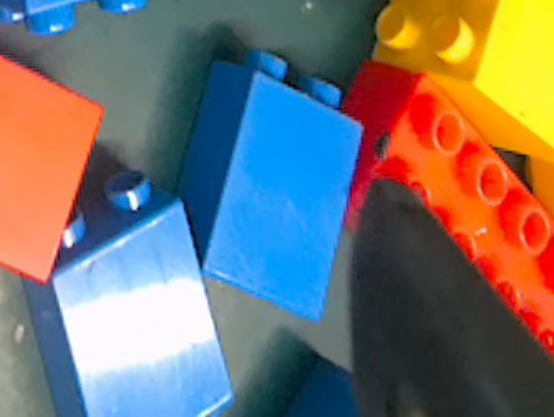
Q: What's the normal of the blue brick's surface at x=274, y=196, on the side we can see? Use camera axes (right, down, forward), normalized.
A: [0.54, 0.24, -0.81]
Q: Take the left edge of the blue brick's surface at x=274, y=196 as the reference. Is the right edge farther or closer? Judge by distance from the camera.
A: farther
